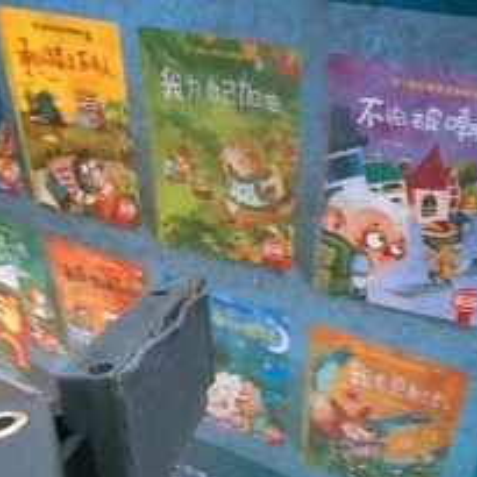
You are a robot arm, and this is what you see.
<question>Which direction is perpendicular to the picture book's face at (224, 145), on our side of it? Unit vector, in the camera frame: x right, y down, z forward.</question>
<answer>x=-0.53, y=0.31, z=-0.79</answer>
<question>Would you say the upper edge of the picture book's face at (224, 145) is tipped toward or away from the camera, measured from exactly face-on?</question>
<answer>Toward the camera</answer>
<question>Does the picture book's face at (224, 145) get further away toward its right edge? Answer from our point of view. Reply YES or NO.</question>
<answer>NO</answer>
